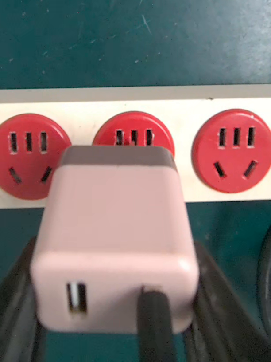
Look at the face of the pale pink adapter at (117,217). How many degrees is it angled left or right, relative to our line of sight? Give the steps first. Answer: Normal (right, down, forward): x=0.05, y=-0.73, z=-0.68
Result: Right by 1°
